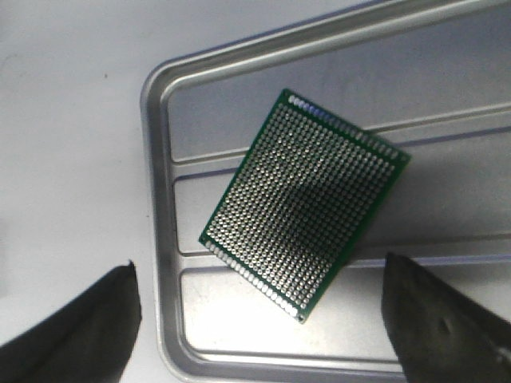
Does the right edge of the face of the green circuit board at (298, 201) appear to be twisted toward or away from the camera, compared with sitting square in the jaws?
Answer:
toward
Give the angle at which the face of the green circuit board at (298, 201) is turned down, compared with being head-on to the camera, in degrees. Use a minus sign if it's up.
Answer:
-1
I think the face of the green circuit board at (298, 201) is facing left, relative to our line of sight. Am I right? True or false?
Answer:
true
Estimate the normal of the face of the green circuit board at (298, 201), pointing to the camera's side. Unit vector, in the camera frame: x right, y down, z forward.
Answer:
[-0.39, -0.03, -0.92]
